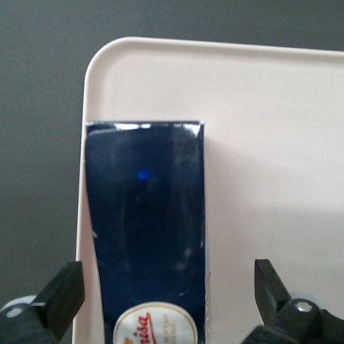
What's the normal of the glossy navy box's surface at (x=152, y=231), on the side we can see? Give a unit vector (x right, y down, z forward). [-0.03, 0.10, -0.99]
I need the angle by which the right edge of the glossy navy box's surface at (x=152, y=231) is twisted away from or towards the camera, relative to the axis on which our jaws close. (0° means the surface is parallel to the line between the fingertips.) away by 1 deg
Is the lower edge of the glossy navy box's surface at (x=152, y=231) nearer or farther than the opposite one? farther
